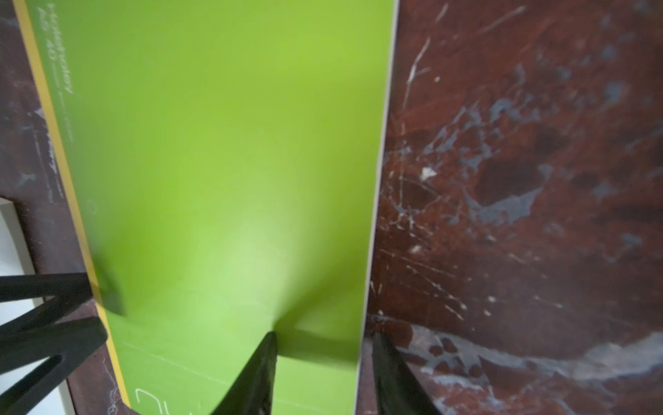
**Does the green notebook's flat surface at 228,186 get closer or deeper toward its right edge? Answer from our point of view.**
closer

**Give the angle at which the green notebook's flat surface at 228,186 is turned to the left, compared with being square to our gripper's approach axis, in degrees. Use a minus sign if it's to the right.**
14

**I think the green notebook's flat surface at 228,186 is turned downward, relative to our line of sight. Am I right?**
yes

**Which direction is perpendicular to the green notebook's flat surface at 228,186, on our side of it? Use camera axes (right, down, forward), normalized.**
x=-0.21, y=0.27, z=-0.94

